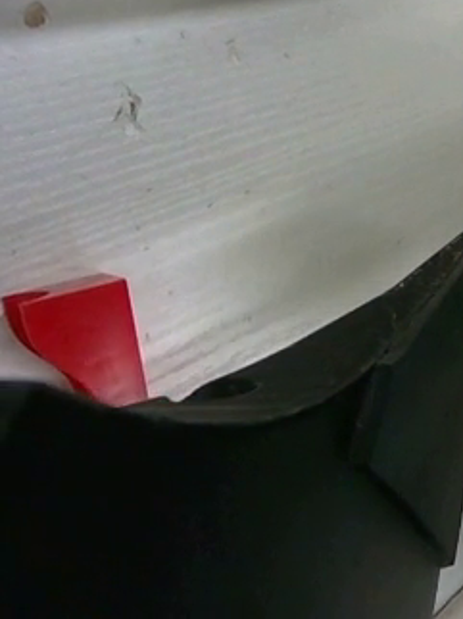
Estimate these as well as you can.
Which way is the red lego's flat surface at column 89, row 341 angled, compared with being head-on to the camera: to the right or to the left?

right

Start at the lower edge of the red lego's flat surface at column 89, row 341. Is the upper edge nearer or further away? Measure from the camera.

nearer

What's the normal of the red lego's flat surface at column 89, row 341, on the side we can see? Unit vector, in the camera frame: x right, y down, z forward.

[0.37, 0.16, -0.92]

